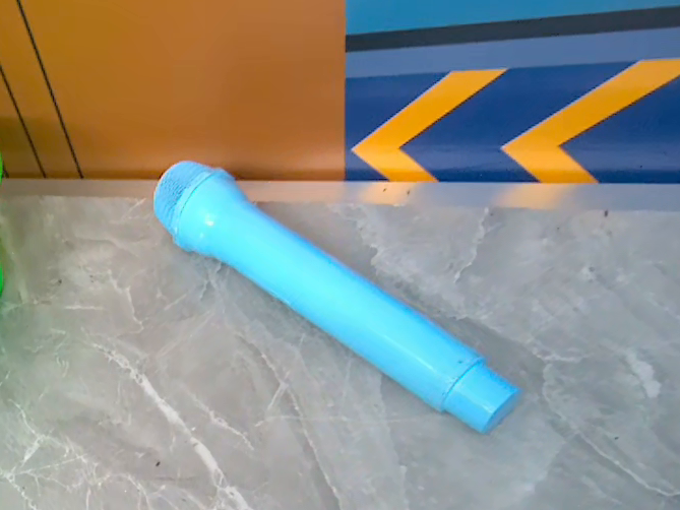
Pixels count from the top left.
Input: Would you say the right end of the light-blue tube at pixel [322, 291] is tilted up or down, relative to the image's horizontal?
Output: down
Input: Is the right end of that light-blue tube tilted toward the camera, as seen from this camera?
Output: yes
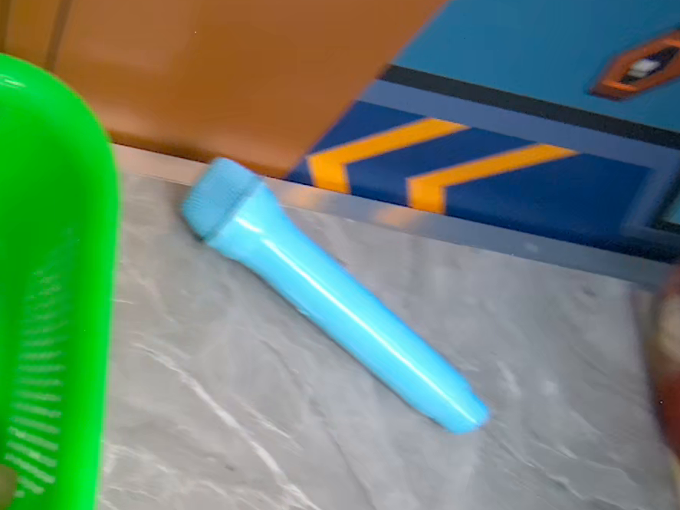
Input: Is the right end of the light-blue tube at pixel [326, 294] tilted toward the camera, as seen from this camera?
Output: no
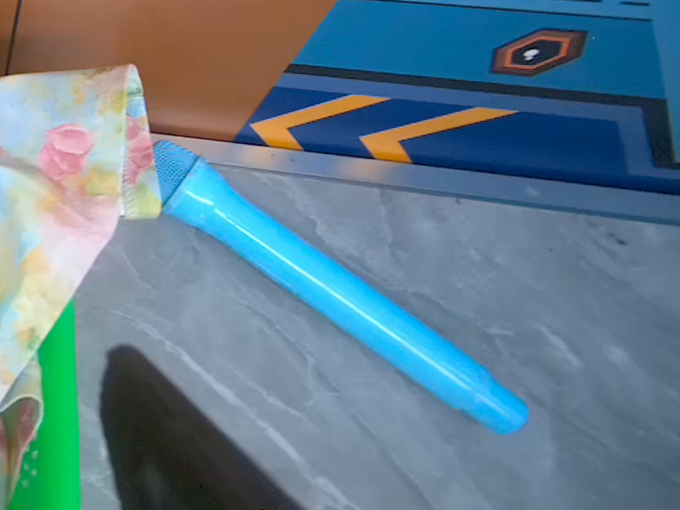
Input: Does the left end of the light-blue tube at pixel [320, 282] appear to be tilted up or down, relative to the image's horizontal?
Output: up
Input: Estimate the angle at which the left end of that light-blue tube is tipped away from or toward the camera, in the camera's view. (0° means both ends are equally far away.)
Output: 16 degrees toward the camera
